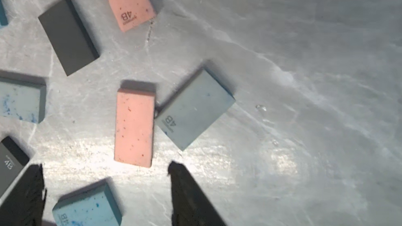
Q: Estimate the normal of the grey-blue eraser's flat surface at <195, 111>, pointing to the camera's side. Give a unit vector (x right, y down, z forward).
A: (0.06, 0.32, -0.94)
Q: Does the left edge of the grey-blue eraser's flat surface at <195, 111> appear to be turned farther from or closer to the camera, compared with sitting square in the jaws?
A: farther
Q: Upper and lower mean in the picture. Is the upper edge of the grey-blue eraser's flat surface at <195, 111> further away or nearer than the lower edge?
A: nearer
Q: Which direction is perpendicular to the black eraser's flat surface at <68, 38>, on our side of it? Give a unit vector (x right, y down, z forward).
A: (0.05, 0.33, -0.94)
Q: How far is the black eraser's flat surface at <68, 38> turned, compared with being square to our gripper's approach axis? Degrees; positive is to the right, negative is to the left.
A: -16
